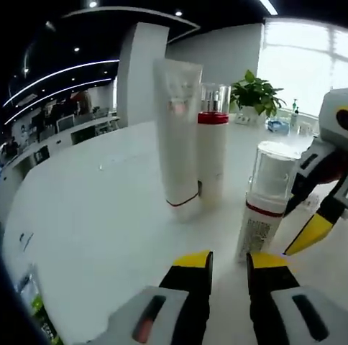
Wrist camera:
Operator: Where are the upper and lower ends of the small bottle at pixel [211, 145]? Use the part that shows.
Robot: [214, 84] and [210, 207]
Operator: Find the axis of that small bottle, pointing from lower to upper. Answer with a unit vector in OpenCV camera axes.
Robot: x=-0.10, y=-0.90, z=-0.42
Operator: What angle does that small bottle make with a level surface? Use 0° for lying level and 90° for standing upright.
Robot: 87°
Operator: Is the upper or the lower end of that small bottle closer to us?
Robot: upper
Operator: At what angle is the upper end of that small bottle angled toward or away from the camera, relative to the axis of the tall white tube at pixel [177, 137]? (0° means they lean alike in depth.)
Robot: 0°
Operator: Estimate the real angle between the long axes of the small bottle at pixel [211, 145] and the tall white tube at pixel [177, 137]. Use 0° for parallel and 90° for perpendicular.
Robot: 0°
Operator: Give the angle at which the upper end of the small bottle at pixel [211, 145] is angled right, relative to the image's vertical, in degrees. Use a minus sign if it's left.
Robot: 2
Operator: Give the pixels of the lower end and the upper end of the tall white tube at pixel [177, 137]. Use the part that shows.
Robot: [184, 217] and [179, 58]
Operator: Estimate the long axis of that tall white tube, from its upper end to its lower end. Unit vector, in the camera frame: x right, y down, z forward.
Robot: x=0.10, y=0.90, z=0.42
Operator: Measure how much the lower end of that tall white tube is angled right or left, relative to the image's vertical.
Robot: 2° right
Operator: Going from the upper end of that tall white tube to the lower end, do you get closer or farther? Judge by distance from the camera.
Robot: farther
